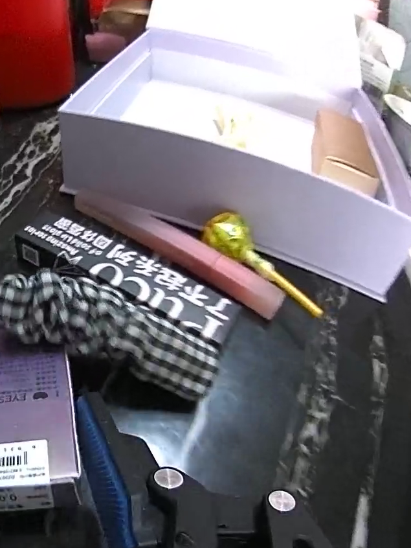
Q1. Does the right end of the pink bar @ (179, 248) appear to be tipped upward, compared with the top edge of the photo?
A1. Nope.

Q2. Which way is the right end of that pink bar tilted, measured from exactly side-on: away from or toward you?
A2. Toward.

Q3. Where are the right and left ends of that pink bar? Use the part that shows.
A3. (278, 308) and (76, 194)

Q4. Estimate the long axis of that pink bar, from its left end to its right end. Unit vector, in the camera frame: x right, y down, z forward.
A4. (0.86, 0.48, -0.20)

